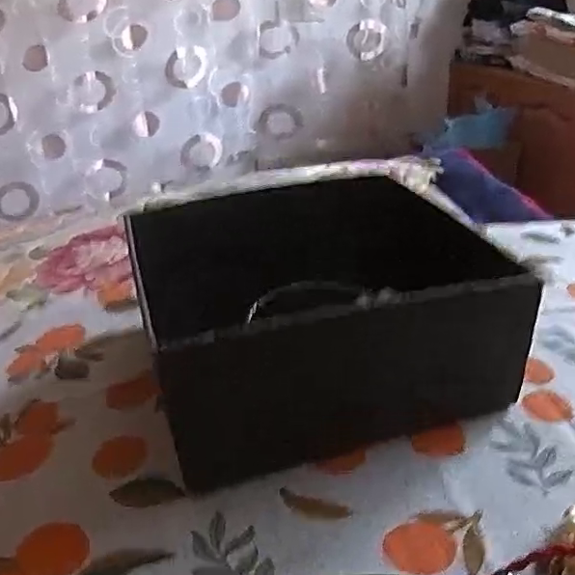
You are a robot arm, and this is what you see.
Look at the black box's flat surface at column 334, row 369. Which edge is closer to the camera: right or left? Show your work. Normal (right, down, forward): x=0.29, y=0.44, z=-0.85
Result: Left
